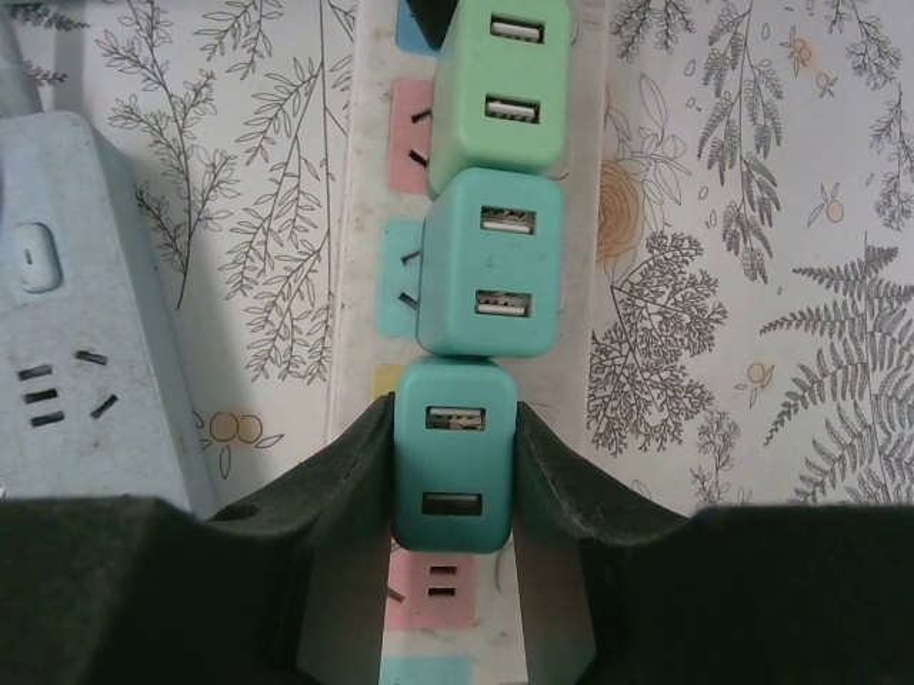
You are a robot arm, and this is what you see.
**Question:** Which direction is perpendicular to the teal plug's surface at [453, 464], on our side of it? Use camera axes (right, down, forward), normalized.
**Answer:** [0.06, -0.01, -1.00]

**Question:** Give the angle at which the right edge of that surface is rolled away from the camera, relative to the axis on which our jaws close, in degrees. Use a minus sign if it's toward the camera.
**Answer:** 4

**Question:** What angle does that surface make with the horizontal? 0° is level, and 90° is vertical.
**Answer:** 6 degrees.

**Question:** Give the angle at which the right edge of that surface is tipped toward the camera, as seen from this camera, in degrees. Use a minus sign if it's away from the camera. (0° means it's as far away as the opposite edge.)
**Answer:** -3

